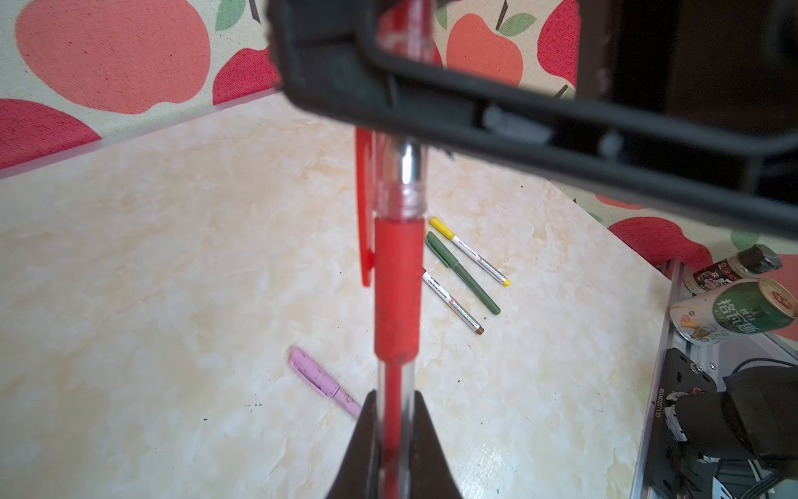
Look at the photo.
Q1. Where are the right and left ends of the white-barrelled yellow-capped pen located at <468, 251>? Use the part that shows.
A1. <509, 285> and <431, 218>

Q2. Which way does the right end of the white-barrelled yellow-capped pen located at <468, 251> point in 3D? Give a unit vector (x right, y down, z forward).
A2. [0.77, 0.63, -0.10]

